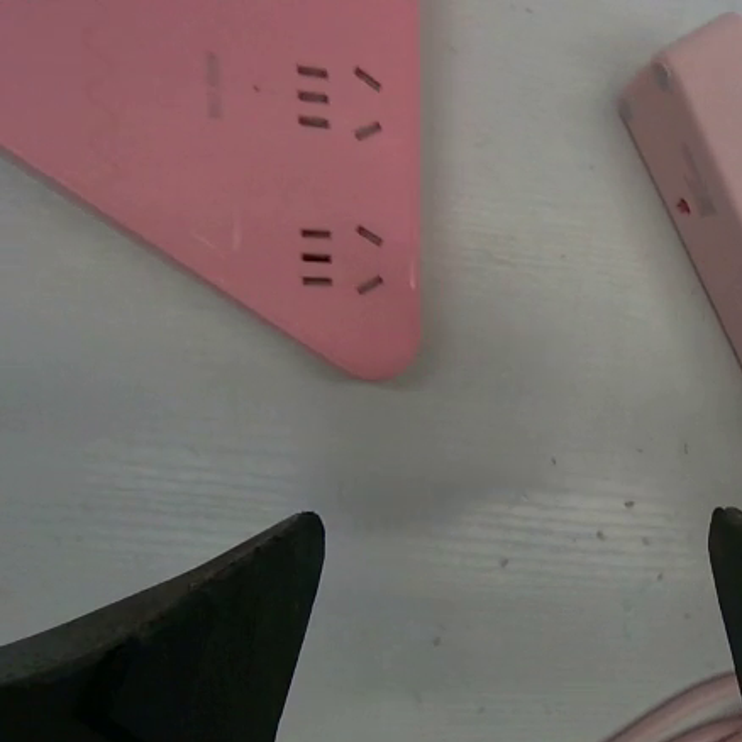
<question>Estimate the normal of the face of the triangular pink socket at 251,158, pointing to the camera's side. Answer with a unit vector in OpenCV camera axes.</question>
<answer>(0.15, 0.06, -0.99)</answer>
